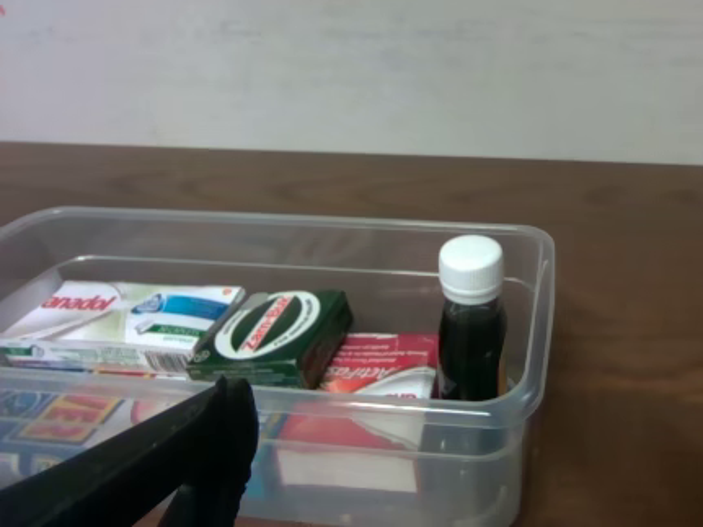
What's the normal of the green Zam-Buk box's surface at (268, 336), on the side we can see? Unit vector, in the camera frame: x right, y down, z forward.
[-0.25, -0.83, -0.50]
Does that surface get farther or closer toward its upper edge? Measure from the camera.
farther
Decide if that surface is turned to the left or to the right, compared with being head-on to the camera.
left
